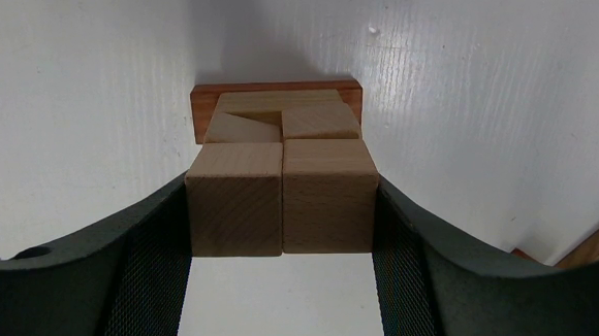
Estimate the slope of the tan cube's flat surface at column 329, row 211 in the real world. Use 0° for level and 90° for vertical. 6 degrees
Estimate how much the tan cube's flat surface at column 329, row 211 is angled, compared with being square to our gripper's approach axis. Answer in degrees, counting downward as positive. -32
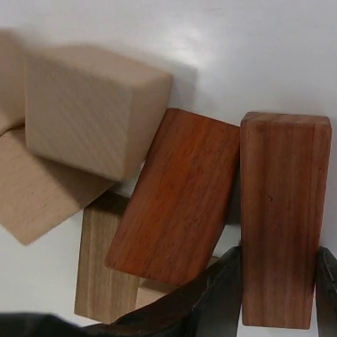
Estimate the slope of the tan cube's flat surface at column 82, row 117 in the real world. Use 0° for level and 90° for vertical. 3 degrees
